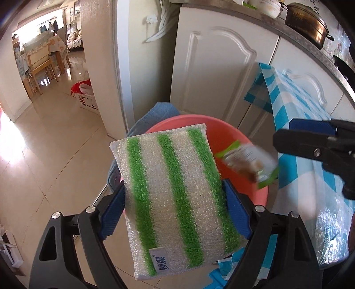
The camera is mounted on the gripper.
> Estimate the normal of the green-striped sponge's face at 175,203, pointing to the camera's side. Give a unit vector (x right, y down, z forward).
[0.09, -0.55, -0.83]
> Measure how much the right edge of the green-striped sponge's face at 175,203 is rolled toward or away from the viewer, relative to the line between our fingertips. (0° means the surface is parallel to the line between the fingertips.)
4 deg away
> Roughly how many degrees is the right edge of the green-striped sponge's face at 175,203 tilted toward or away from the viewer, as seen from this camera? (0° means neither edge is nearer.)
5 deg away
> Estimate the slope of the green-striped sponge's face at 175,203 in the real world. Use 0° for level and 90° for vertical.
3 deg
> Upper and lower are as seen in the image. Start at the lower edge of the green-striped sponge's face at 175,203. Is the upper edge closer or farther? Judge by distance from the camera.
Farther
